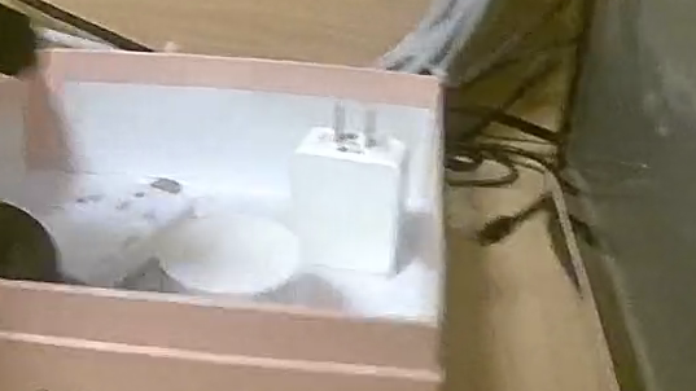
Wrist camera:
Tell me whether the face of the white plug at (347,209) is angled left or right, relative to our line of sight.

left

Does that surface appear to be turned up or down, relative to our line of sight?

down

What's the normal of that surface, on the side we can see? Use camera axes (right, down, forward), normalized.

(-0.28, 0.37, -0.89)

